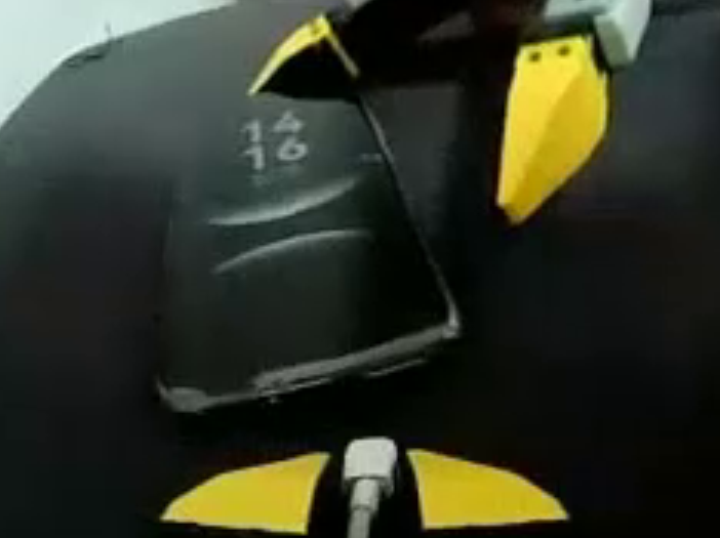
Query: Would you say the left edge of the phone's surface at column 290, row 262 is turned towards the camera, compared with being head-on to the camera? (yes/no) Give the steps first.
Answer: Normal (right, down, forward): [-0.21, -0.74, -0.64]
Result: No.
